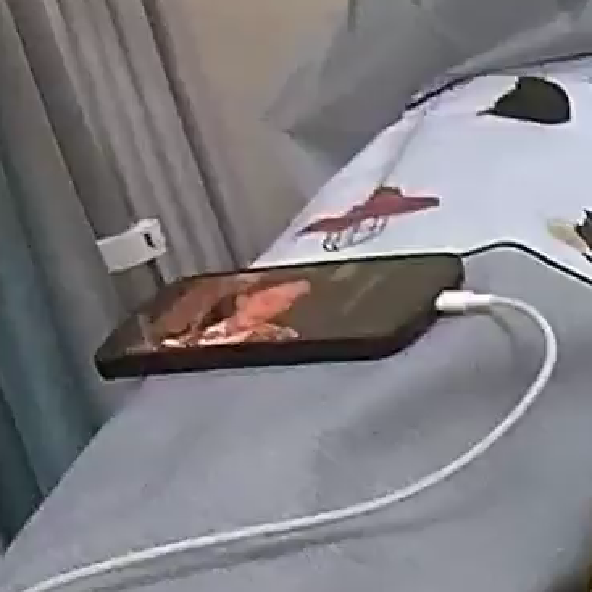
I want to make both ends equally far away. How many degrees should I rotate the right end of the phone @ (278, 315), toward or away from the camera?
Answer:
Turn it 30° away from the camera.
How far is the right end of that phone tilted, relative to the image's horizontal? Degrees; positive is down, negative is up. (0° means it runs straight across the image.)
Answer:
-7
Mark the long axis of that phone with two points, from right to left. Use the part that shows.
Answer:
(464, 297) and (93, 343)
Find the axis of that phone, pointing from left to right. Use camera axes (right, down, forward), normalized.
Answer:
[0.88, -0.07, -0.47]
